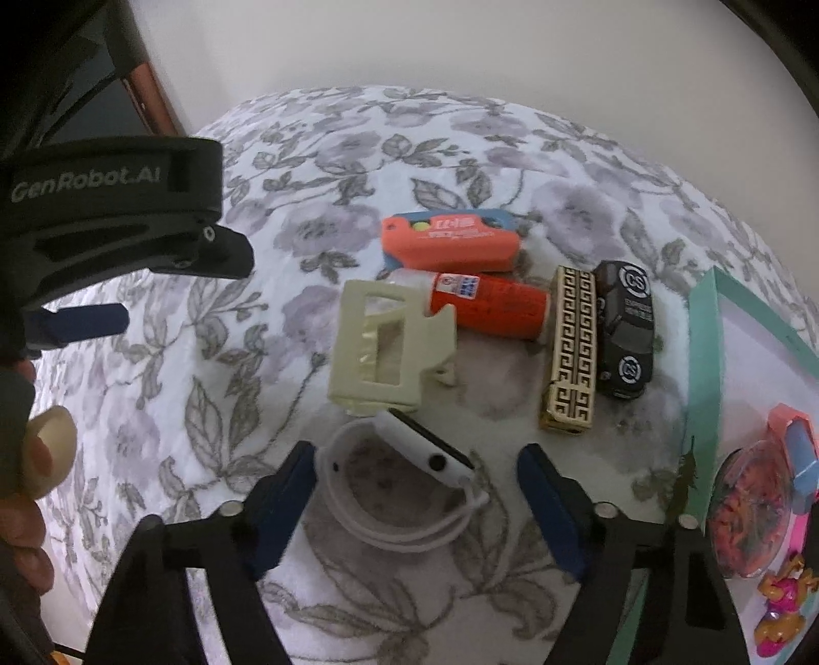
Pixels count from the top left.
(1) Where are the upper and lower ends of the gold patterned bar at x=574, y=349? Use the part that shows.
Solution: x=577, y=266 and x=564, y=431
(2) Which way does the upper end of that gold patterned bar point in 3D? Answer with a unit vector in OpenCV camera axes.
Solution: x=0.31, y=-0.84, z=0.44
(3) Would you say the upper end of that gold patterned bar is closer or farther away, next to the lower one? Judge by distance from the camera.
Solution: Farther away.
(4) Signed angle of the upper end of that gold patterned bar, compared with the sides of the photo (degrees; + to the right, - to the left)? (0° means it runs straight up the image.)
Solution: 5
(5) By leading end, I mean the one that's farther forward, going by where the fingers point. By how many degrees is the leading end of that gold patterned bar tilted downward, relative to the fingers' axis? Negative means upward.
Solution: -52
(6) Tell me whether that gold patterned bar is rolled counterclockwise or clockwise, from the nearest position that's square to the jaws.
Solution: Clockwise.
